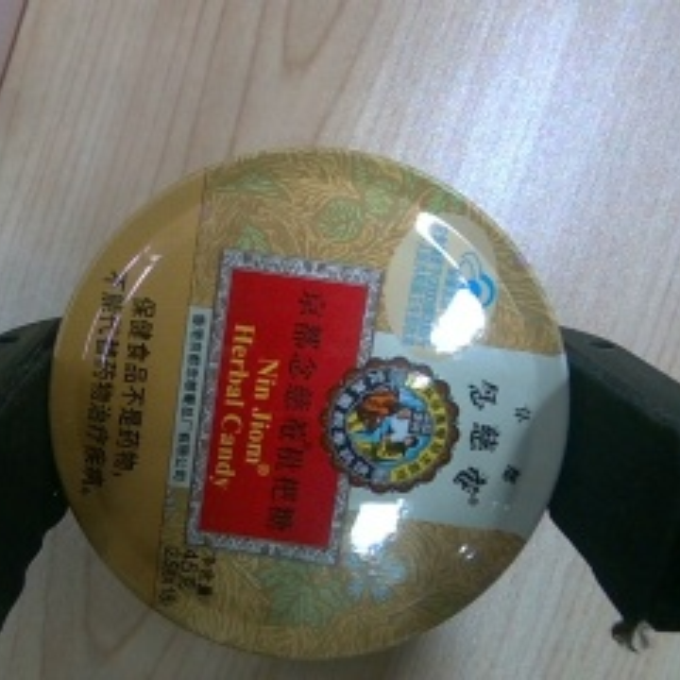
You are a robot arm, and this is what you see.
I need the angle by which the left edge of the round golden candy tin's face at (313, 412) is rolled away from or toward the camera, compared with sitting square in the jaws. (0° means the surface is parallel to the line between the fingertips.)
2 deg away from the camera
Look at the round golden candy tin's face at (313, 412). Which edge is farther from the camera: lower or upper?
the lower edge
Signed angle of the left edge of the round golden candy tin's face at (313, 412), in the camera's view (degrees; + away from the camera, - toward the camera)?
-5
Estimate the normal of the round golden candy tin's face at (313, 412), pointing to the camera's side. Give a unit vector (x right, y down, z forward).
(0.13, 0.11, -0.99)
